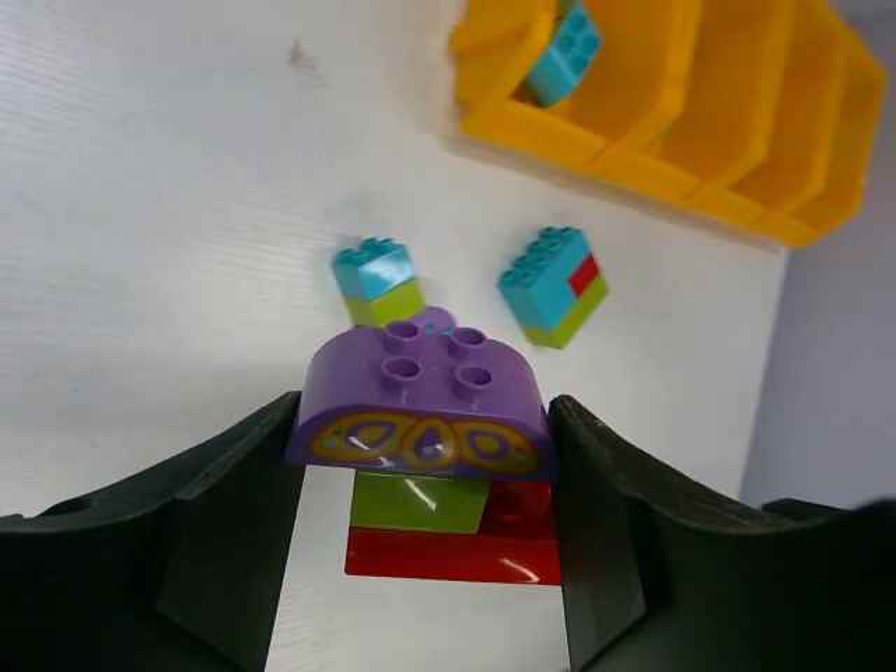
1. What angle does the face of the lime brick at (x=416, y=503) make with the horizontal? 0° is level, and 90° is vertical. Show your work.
Normal (right, down, forward): x=0.04, y=0.41, z=-0.91
Up: x=0.61, y=0.15, z=-0.78
Result: 37 degrees
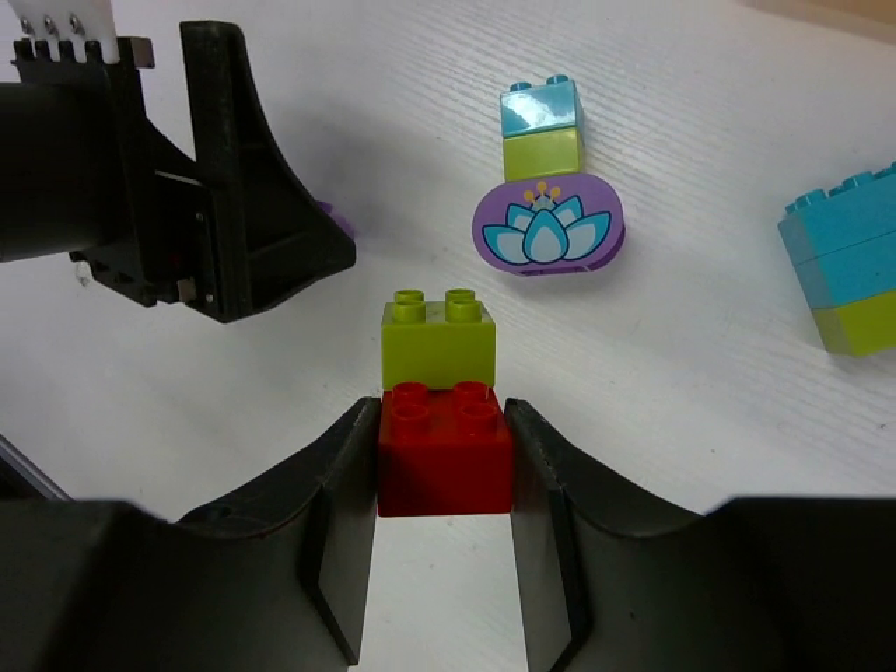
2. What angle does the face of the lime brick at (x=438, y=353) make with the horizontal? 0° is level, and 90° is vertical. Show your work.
Normal (right, down, forward): x=0.06, y=0.24, z=-0.97
Up: x=-0.33, y=0.03, z=-0.94
Result: 26 degrees
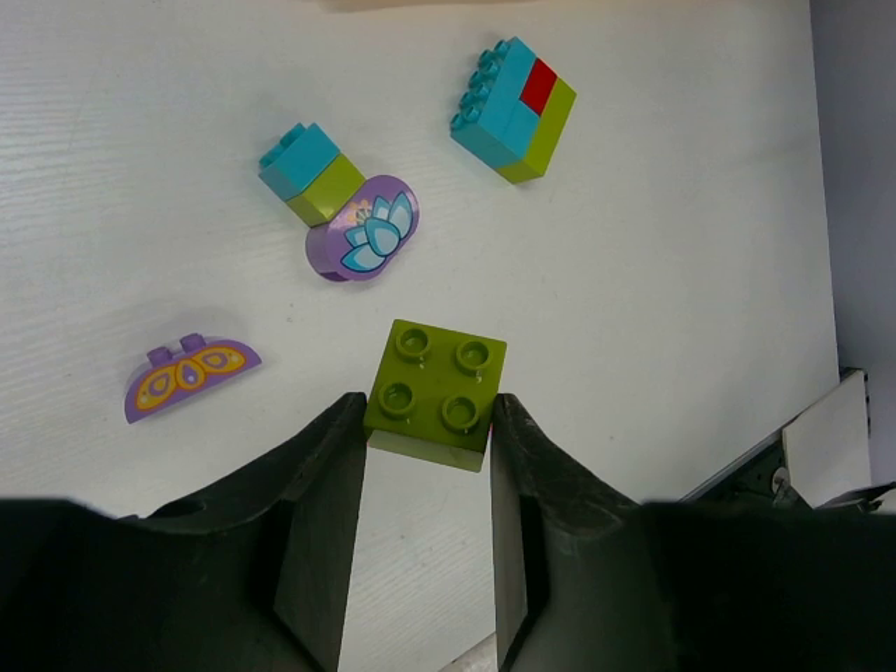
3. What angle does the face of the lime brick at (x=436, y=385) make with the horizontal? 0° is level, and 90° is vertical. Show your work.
Normal (right, down, forward): x=0.03, y=-0.45, z=-0.89
Up: x=0.52, y=0.06, z=-0.85
Result: 42 degrees
